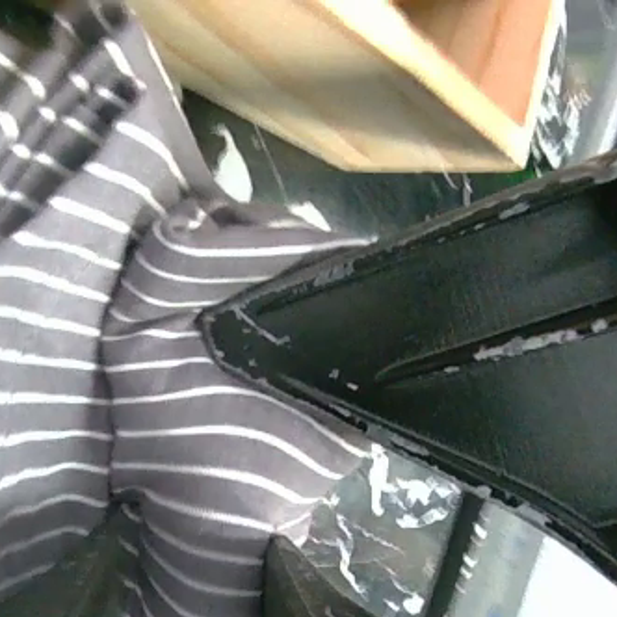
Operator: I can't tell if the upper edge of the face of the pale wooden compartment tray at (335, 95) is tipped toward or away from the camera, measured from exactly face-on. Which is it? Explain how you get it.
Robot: Normal (right, down, forward): x=-0.18, y=0.98, z=-0.04
Result: toward
